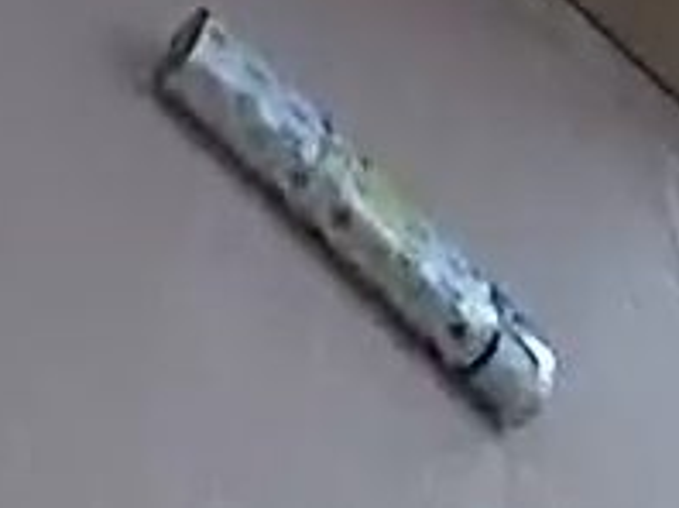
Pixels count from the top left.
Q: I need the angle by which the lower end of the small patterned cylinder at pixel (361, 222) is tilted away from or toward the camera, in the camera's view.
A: 12 degrees away.
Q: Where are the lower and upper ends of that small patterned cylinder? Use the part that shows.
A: (541, 412) and (173, 40)
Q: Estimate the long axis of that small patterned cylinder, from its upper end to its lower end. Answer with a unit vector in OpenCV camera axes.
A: (0.69, 0.69, 0.20)
